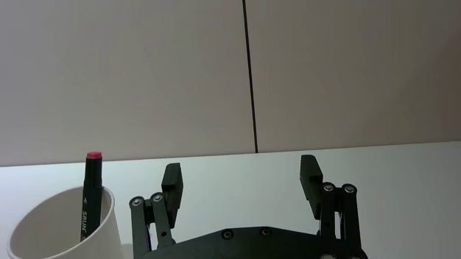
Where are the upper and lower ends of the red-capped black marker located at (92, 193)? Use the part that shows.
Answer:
(94, 152) and (90, 239)
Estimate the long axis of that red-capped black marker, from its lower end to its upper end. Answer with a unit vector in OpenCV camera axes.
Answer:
(0.00, -1.00, -0.05)
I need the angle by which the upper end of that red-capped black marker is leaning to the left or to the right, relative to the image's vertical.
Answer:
right by 3°
